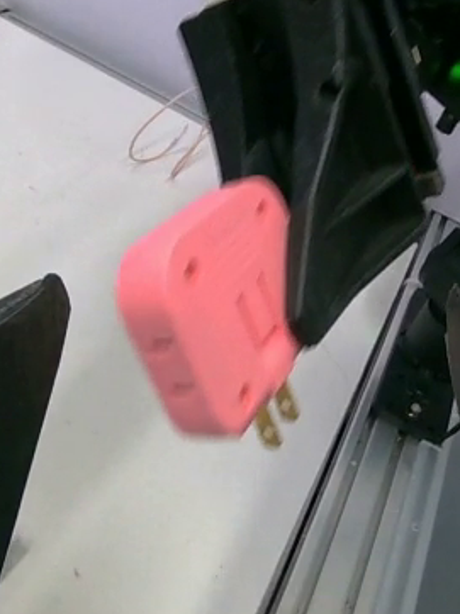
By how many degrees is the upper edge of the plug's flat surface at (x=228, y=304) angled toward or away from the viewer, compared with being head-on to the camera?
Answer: 9 degrees away from the viewer
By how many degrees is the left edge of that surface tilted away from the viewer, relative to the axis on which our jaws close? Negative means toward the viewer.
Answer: -57
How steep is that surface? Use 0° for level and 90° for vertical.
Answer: 46 degrees
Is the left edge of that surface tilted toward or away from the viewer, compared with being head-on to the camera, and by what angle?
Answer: 53 degrees toward the viewer
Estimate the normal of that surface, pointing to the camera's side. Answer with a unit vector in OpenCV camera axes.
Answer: (0.80, -0.10, -0.60)
